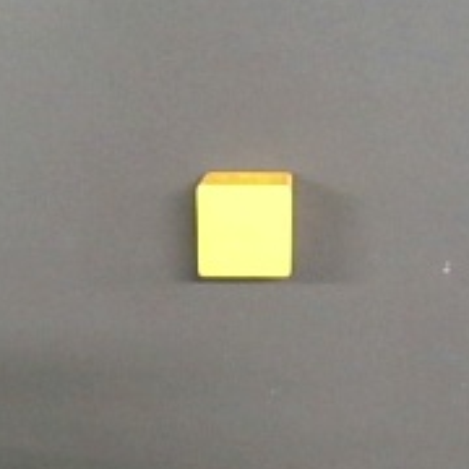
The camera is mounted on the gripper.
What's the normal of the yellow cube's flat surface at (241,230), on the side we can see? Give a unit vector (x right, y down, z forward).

[0.00, 0.15, -0.99]

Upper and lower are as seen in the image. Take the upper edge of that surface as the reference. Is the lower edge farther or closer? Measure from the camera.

farther

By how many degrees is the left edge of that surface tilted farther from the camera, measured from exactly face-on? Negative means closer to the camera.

0

